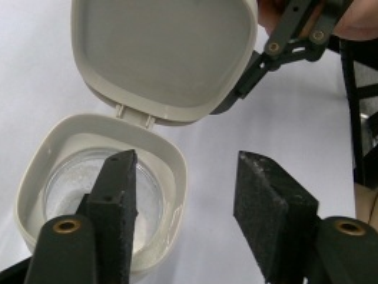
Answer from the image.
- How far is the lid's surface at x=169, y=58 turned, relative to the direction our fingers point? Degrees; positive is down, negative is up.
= 41
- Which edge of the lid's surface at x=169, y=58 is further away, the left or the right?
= Left.
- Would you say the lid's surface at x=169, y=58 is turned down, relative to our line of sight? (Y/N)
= Y
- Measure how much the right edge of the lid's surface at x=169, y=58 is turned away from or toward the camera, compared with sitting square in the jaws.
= Toward by 20°.
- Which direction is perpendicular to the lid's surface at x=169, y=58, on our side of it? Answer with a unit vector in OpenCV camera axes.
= x=-0.29, y=0.75, z=-0.60
